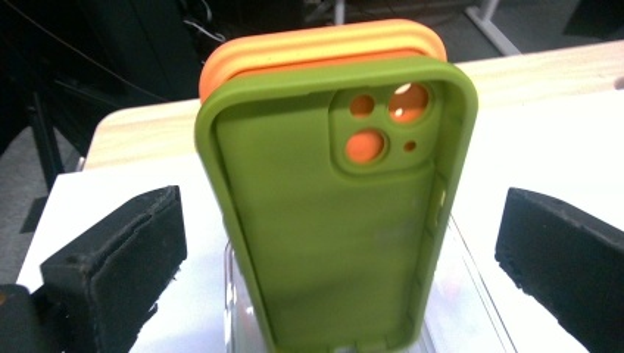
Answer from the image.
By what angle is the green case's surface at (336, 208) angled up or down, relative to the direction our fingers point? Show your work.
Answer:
Normal (right, down, forward): (0.12, 0.57, -0.82)
Fingers: (0.00, -0.30, 0.95)
Result: down by 17°
